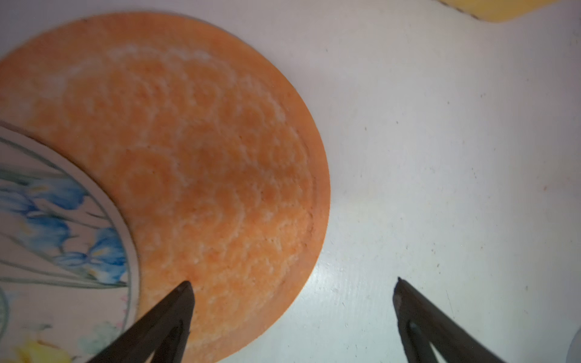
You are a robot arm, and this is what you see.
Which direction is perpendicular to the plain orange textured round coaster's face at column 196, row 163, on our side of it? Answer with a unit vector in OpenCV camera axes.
(0.32, 0.10, -0.94)
